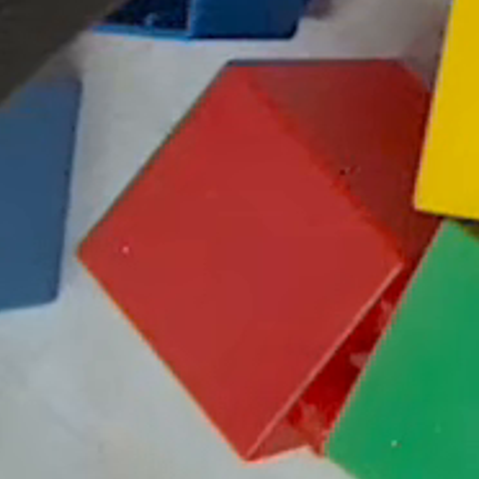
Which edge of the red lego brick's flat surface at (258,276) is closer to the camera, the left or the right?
Right
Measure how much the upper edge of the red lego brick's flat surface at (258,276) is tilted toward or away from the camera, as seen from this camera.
Toward by 3 degrees
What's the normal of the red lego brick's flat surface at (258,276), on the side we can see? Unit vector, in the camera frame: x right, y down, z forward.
(-0.67, 0.03, -0.75)
